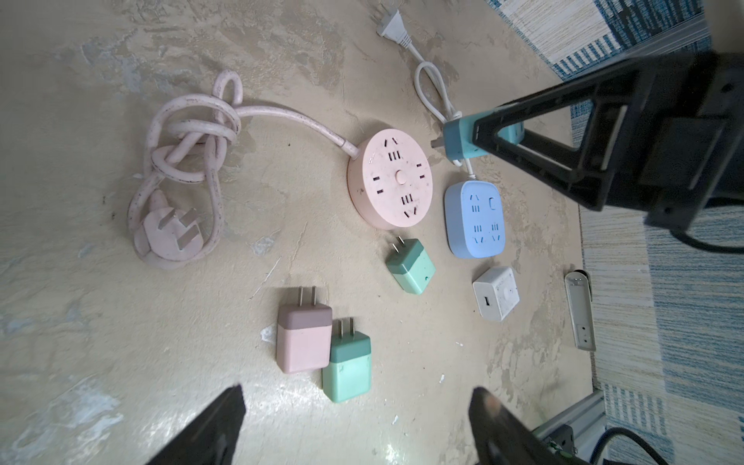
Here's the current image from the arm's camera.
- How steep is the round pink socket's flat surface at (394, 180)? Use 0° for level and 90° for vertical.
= 0°
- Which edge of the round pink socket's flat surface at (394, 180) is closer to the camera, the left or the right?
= left
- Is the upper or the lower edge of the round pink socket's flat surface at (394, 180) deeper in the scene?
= upper
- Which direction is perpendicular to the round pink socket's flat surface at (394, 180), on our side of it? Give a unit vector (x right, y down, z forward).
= x=0.59, y=-0.08, z=-0.80
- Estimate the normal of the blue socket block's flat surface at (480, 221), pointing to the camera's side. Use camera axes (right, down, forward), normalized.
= x=0.57, y=-0.08, z=-0.81
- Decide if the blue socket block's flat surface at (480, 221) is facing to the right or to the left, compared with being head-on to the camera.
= right
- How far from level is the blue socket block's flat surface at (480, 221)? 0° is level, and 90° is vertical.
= 1°
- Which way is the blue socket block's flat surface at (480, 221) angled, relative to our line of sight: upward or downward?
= up
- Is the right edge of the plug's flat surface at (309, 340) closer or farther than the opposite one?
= farther
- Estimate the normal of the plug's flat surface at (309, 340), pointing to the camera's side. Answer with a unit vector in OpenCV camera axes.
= x=0.59, y=-0.04, z=-0.80
